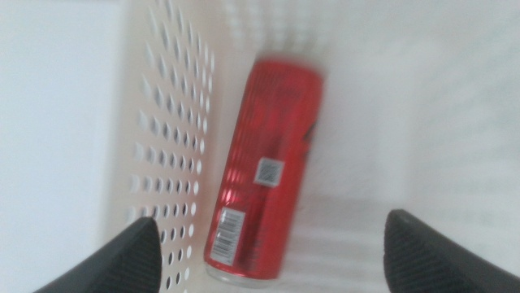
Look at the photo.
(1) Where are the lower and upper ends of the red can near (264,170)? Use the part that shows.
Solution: (237,284) and (290,61)
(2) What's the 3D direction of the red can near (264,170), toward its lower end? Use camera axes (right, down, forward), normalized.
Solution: [-0.23, 0.97, -0.10]
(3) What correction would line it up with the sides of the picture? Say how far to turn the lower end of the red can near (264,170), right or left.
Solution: Turn it right by 13 degrees.
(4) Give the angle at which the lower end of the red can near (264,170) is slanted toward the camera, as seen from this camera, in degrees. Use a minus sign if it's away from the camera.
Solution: 2
